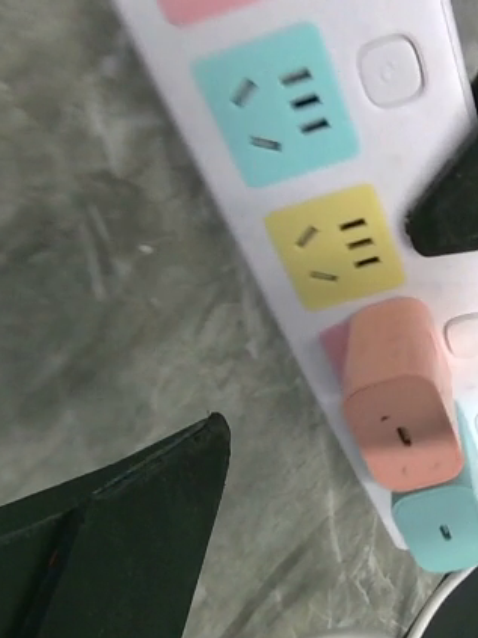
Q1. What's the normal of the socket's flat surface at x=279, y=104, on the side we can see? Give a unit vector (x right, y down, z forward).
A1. (-0.20, 0.51, -0.83)

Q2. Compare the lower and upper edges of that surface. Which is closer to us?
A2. Upper

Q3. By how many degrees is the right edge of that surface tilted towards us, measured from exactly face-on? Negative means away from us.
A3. 9

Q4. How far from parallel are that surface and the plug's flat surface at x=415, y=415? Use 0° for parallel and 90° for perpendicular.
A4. 3°

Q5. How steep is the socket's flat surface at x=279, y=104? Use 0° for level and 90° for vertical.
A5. 50°

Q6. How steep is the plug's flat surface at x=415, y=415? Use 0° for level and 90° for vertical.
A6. 51°

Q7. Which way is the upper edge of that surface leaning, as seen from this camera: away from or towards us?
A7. Towards

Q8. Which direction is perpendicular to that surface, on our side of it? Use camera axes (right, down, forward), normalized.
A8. (-0.22, 0.48, -0.85)

